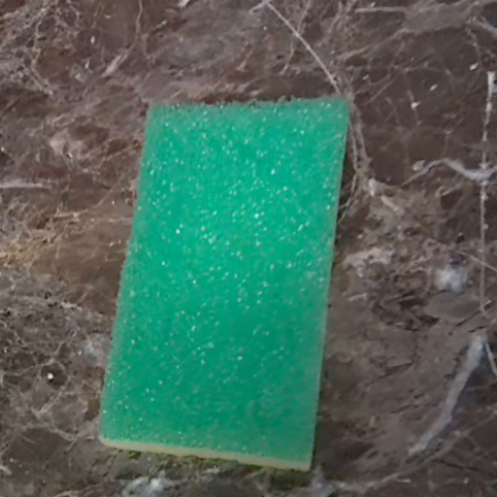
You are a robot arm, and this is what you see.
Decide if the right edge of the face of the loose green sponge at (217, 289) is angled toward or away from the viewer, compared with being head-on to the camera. Toward
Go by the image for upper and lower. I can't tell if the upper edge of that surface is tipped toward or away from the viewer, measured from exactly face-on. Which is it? Away
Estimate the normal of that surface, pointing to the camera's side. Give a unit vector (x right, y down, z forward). x=-0.09, y=-0.46, z=-0.88
